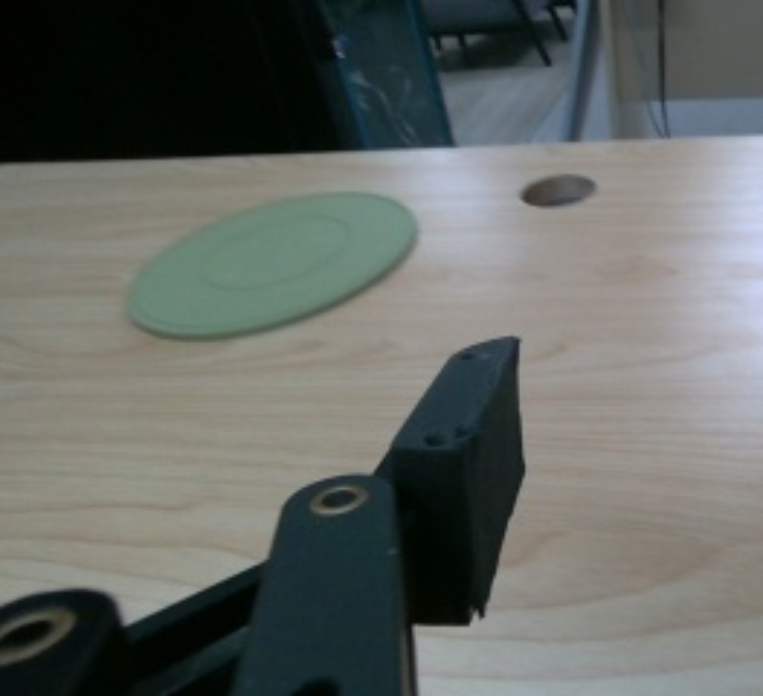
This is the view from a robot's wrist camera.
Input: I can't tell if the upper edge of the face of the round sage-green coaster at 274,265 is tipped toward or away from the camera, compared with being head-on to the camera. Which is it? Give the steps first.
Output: Normal (right, down, forward): x=-0.30, y=-0.78, z=-0.55
Result: away
